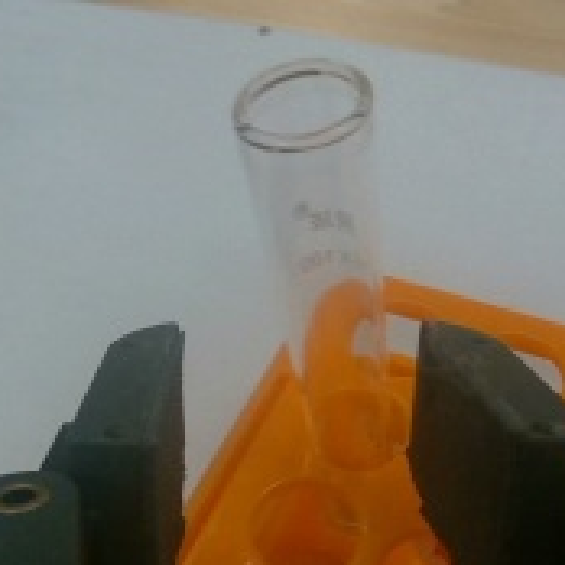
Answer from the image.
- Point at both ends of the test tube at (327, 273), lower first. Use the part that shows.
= (360, 469) and (292, 63)
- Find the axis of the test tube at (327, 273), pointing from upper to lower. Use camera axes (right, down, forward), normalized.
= x=0.17, y=0.65, z=0.74
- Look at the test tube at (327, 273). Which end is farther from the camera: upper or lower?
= Lower.
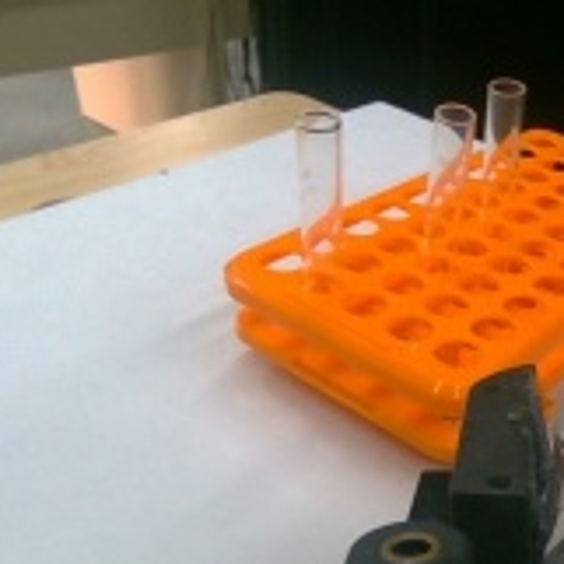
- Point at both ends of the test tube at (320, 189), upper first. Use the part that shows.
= (320, 109) and (321, 265)
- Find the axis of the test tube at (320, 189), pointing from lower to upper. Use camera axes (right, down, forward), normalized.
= x=-0.03, y=-0.68, z=-0.73
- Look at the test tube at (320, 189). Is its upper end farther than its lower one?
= No.
